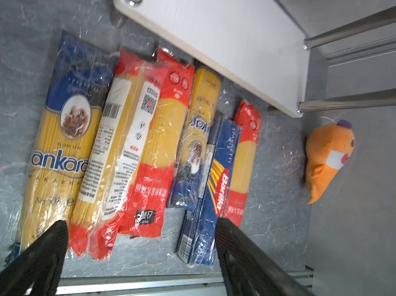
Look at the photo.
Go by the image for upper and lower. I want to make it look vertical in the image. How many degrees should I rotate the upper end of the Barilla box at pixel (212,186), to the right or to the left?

turn it left by 14°

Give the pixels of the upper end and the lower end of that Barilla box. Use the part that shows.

(230,114) and (193,267)

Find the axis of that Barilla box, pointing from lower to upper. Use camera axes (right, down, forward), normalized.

[0.27, -0.95, 0.17]

